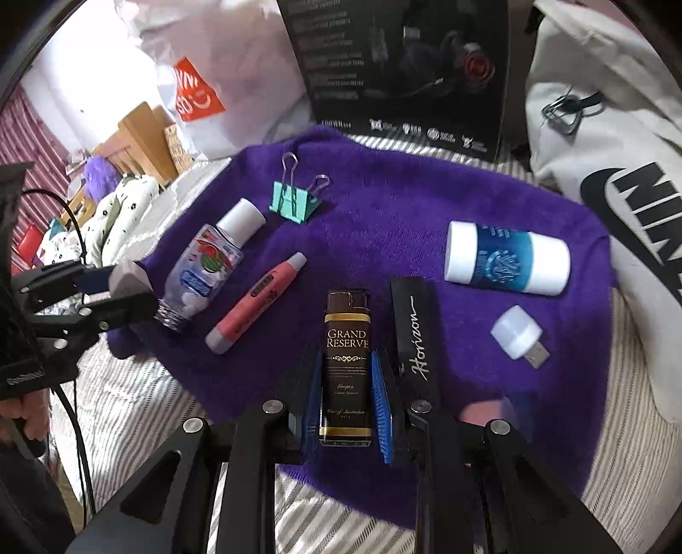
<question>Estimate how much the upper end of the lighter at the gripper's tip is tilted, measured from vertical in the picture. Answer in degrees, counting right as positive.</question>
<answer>2</answer>
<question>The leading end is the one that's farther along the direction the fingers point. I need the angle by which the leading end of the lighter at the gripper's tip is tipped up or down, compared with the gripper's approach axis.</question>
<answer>44 degrees up</answer>
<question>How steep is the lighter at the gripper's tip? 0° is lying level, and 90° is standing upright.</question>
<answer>3 degrees</answer>
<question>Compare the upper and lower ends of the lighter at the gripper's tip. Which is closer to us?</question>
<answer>The lower end</answer>
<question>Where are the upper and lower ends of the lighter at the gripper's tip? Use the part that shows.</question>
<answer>(x=348, y=288) and (x=342, y=447)</answer>
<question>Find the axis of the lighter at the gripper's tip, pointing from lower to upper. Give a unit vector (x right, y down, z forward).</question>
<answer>(0.05, -0.83, 0.56)</answer>
